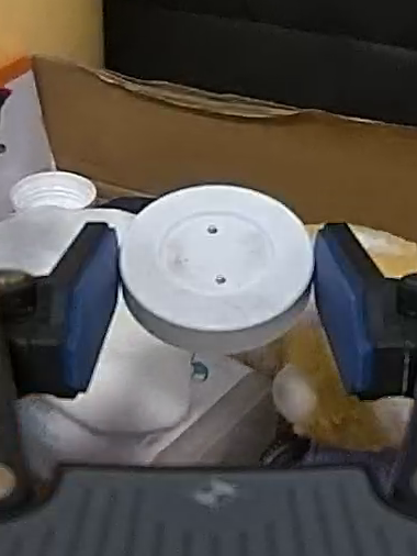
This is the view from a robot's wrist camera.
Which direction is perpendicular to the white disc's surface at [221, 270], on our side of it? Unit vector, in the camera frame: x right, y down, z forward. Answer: x=-0.03, y=-0.57, z=-0.82
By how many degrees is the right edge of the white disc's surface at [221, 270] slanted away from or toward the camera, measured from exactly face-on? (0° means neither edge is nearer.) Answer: Toward by 1°.
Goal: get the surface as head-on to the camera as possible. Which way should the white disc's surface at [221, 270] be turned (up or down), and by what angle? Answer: Turn it down by 35°.
